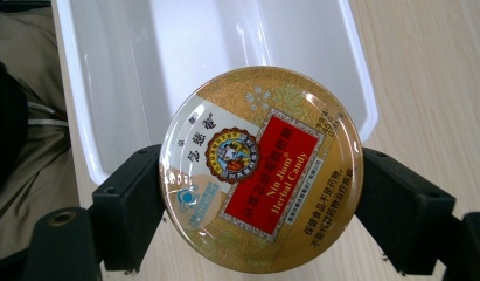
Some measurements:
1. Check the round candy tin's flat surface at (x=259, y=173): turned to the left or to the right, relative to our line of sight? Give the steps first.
Normal (right, down, forward): [0.07, 0.00, -1.00]
Result: right
